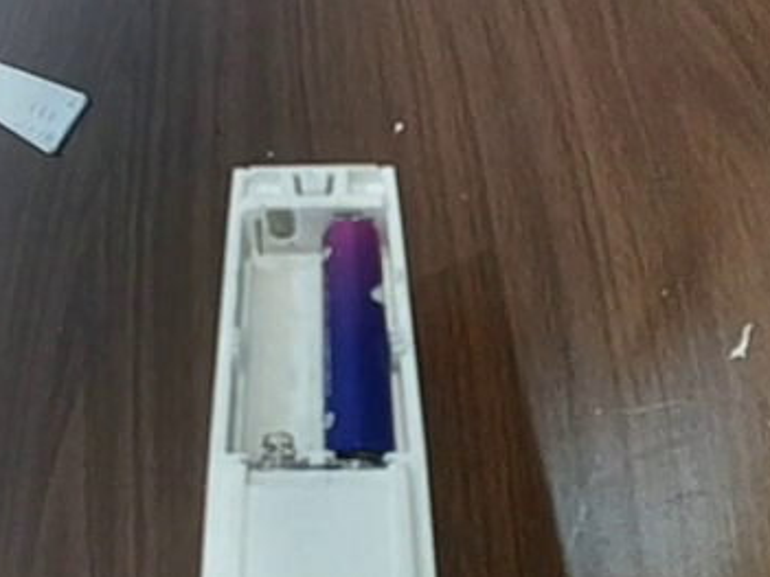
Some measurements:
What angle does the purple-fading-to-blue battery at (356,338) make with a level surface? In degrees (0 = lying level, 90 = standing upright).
8°

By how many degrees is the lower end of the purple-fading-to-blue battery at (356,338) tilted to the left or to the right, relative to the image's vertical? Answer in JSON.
{"direction": "right", "degrees": 2}

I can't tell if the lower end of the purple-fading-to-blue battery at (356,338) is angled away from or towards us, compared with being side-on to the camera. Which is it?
towards

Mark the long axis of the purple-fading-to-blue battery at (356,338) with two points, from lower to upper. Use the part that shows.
(359,458) and (352,217)

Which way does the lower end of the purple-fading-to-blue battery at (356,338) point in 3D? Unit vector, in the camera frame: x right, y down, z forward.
[0.05, 0.78, -0.62]

